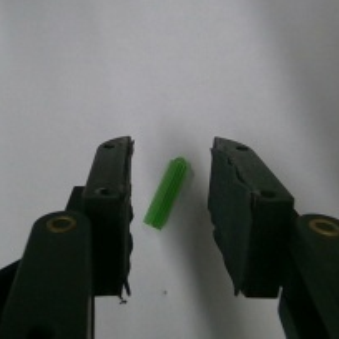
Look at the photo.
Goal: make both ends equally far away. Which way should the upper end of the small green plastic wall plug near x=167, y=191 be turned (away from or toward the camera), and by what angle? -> Turn it toward the camera by 1°.
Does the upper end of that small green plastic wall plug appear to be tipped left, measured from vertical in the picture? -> No.
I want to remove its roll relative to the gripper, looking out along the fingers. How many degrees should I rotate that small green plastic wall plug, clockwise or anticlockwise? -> Turn it anticlockwise by 27°.
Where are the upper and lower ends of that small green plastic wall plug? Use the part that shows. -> x=183, y=157 and x=151, y=226
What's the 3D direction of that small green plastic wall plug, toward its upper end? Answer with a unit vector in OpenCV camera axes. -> x=0.42, y=-0.91, z=0.07
